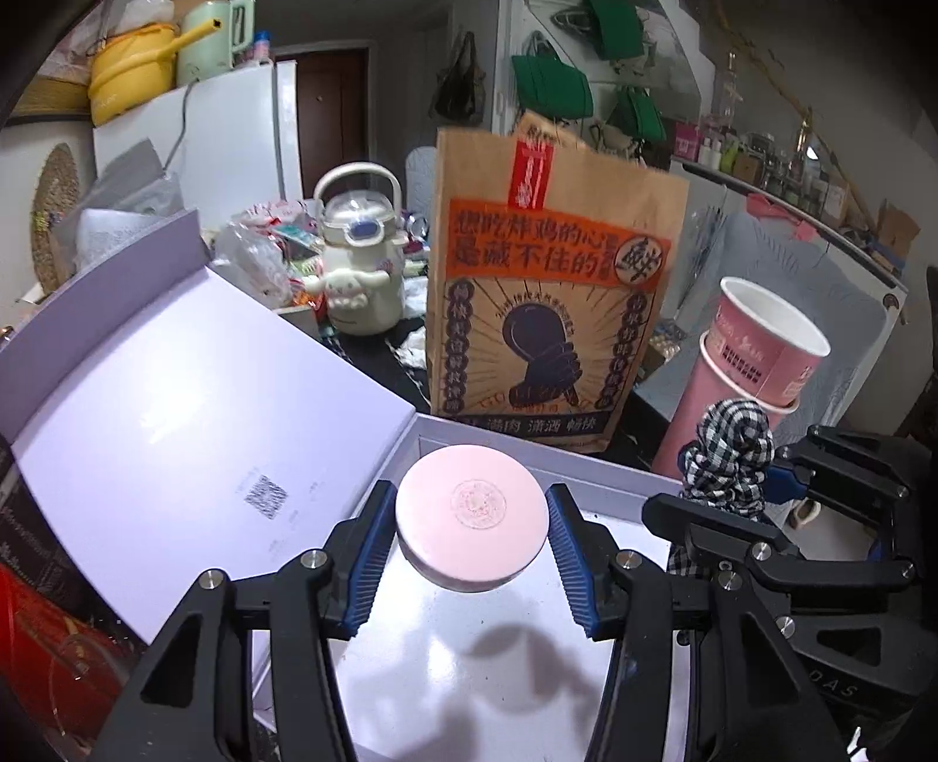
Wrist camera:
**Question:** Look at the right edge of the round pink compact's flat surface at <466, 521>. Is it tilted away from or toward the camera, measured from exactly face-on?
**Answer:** Away.

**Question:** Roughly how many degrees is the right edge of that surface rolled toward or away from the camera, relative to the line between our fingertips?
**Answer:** Away by 7°.

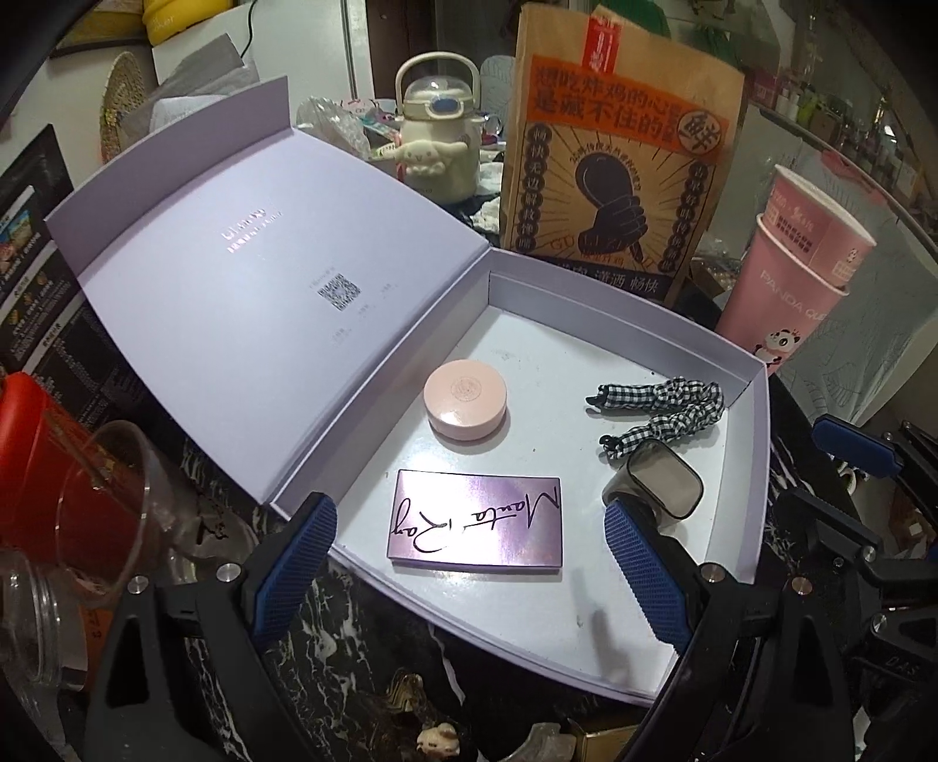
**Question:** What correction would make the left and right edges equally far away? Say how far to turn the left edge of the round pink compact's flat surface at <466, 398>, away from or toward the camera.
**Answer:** Turn it away from the camera by 1°.

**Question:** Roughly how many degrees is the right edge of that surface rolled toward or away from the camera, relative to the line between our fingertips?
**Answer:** 0°.

